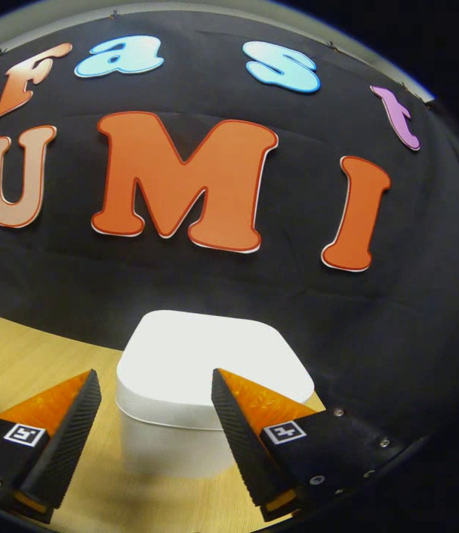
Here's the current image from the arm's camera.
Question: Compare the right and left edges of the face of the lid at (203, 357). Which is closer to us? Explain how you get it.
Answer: Normal (right, down, forward): x=0.17, y=-0.97, z=-0.18
Result: The left edge

